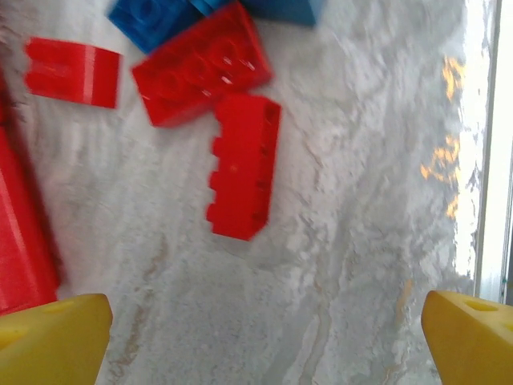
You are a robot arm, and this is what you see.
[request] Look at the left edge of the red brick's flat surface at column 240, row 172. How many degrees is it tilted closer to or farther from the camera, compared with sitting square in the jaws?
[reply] farther from the camera by 16 deg
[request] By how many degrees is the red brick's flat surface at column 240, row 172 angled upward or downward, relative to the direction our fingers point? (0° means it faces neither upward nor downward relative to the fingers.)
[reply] upward by 17 deg
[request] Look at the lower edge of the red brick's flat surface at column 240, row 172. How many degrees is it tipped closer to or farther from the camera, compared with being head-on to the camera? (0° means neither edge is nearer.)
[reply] farther from the camera by 4 deg
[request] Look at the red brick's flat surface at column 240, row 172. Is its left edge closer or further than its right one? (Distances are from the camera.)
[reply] further
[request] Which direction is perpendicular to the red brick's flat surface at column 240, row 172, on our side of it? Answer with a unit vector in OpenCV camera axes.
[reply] x=-0.31, y=0.13, z=-0.94
